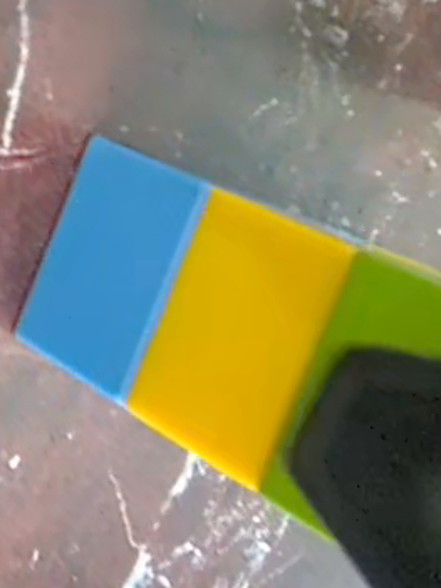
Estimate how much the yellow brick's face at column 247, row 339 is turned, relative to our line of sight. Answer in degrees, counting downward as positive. -2
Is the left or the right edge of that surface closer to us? the right edge
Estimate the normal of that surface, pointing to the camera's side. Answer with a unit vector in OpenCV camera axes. x=-0.28, y=-0.06, z=-0.96
